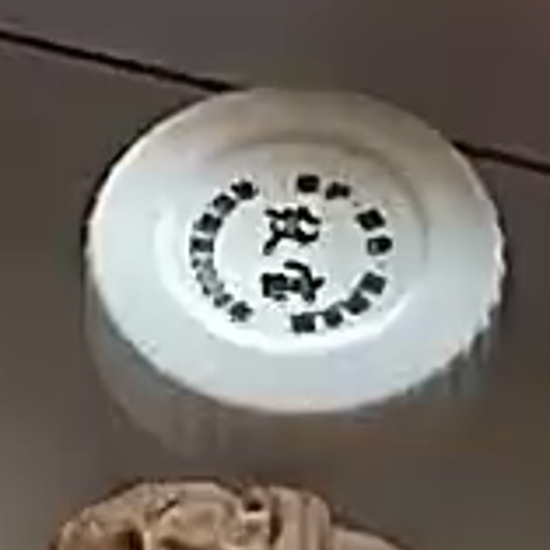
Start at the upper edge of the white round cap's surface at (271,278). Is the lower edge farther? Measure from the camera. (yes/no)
no
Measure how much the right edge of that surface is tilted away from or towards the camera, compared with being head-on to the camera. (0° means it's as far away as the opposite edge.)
away by 2°
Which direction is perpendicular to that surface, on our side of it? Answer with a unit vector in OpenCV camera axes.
[0.02, -0.58, -0.81]
